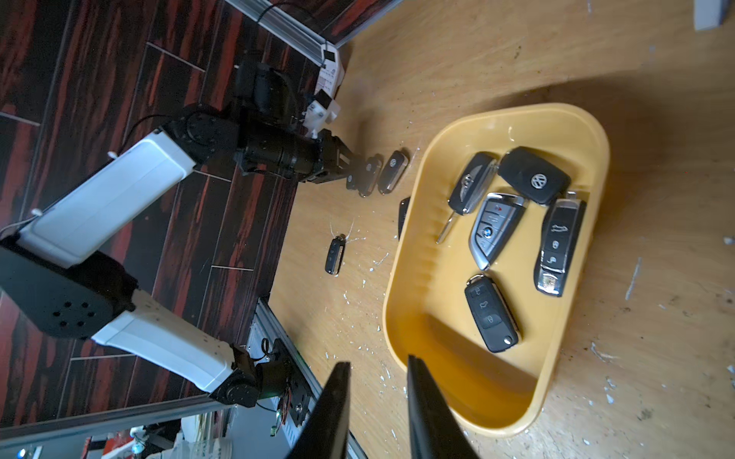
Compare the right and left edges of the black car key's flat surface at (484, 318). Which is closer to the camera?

right

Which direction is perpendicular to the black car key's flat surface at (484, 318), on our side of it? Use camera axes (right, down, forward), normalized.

x=-0.77, y=-0.21, z=-0.61

